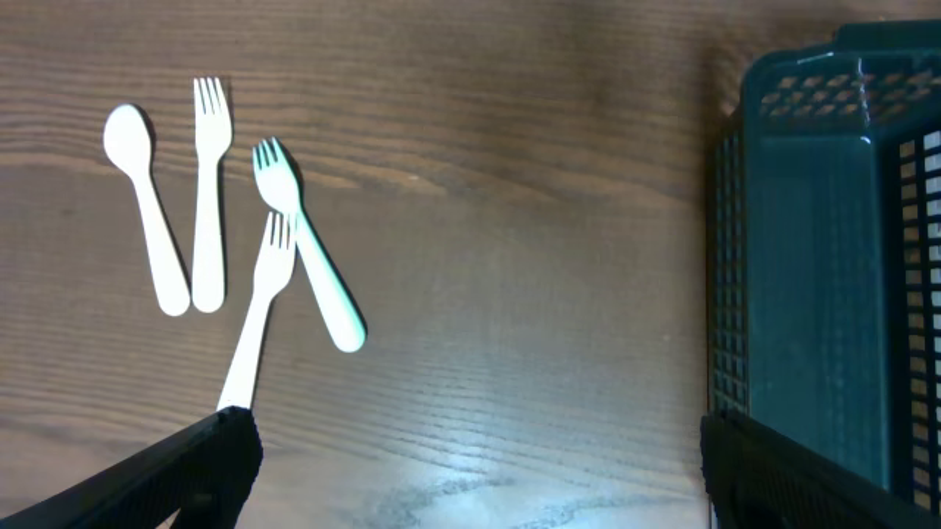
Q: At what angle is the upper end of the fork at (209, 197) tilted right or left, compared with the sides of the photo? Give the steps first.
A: Ends: upper (213, 77); lower (205, 312)
Result: Right by 2 degrees
